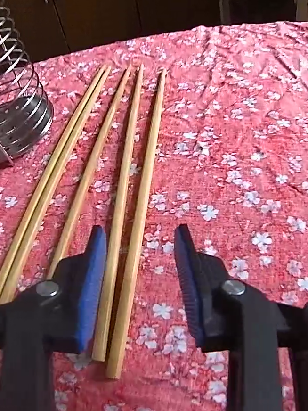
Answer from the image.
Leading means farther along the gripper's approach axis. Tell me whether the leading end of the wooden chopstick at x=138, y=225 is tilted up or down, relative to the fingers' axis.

up

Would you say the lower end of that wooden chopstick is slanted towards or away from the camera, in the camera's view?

towards

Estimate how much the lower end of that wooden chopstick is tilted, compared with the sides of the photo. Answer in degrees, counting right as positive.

-10

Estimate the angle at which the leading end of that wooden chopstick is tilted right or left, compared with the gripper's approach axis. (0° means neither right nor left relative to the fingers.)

10° right

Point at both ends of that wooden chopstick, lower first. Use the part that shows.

x=112, y=378 and x=164, y=69

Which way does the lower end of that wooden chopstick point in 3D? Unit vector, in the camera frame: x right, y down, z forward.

x=-0.11, y=0.84, z=-0.53

